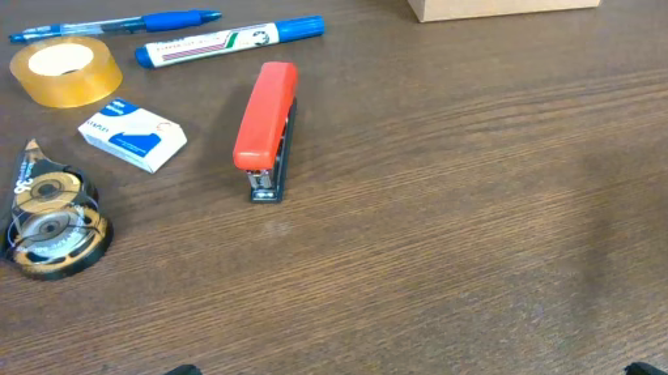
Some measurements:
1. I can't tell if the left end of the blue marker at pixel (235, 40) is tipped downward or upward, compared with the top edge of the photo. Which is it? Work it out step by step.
Ends: left (136, 59); right (324, 23)
Result: Downward
